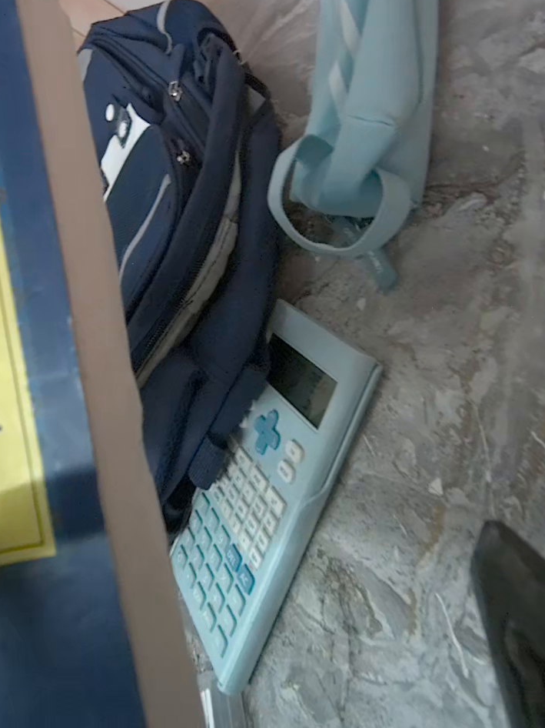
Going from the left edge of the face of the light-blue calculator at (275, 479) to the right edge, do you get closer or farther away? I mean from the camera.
Closer
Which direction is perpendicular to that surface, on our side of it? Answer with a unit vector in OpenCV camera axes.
[-0.77, -0.22, -0.60]
